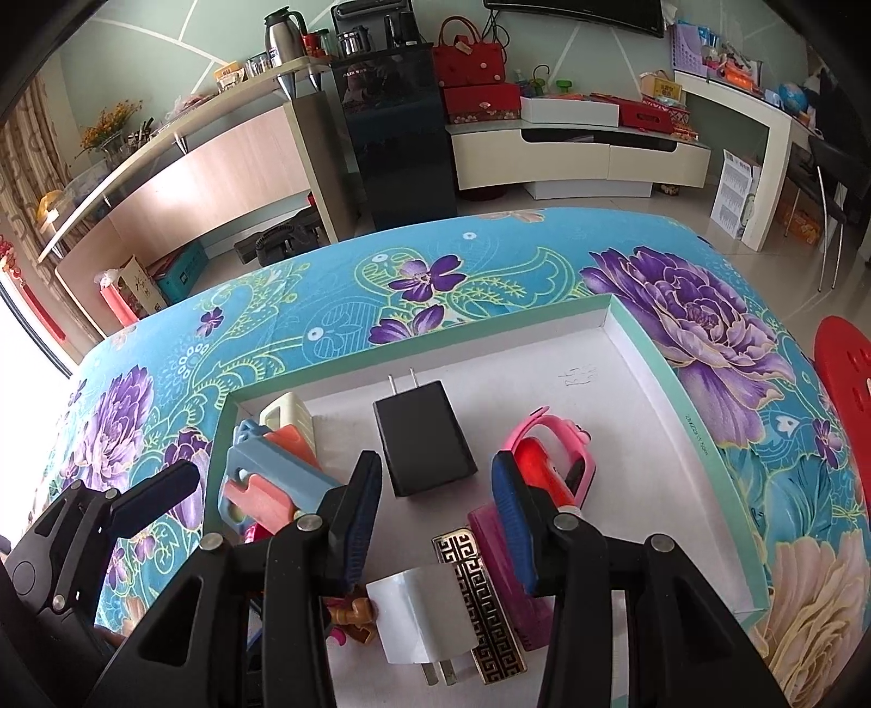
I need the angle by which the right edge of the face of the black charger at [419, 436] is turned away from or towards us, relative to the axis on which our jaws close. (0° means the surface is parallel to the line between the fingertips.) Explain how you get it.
Normal (right, down, forward): [-0.16, -0.66, -0.74]
Line between the fingertips: [1.00, 0.00, 0.01]
Result: 10 deg towards.
